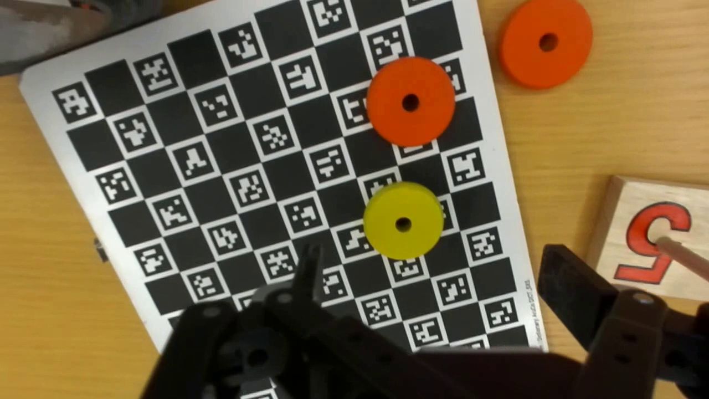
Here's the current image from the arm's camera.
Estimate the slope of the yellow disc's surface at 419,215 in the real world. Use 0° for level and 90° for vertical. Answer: 2°.
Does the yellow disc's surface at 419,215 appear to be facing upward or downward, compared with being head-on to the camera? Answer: Down.
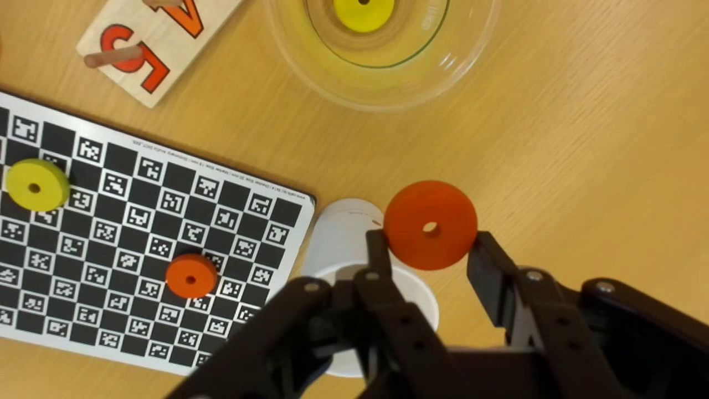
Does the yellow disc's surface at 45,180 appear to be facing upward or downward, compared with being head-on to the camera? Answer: Down.
